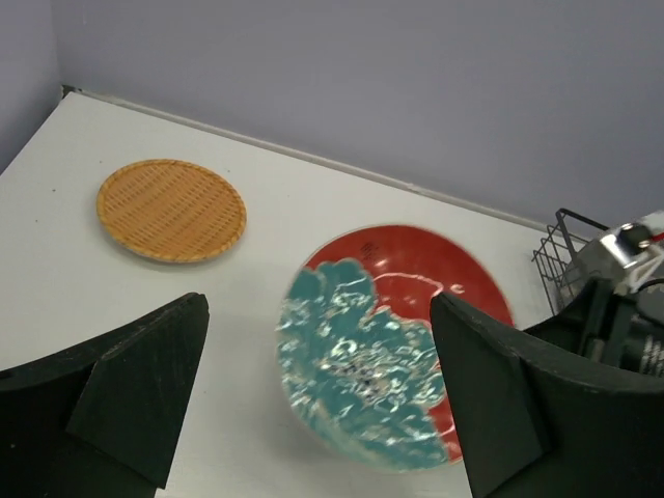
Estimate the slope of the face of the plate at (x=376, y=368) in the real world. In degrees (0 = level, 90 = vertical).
27°.

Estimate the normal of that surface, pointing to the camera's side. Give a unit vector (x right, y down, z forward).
[0.06, -0.38, -0.92]

